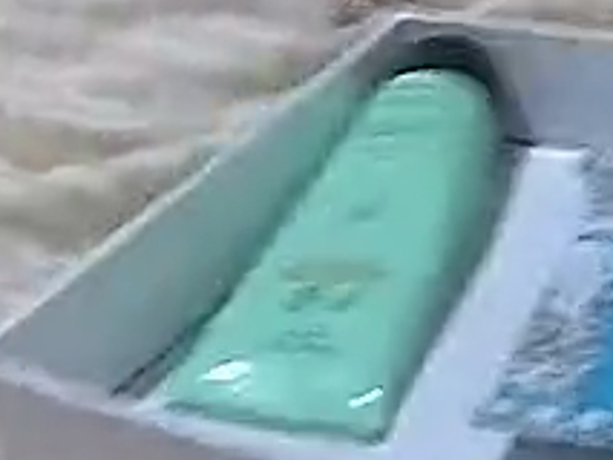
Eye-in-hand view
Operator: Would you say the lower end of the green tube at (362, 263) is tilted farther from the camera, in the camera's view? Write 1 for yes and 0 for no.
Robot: 0
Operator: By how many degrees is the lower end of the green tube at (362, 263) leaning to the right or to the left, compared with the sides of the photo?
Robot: left by 31°
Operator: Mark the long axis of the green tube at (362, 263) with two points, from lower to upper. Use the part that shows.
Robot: (248, 451) and (472, 72)
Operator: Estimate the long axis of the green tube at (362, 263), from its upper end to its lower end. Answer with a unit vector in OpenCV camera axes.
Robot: (-0.40, 0.66, -0.63)
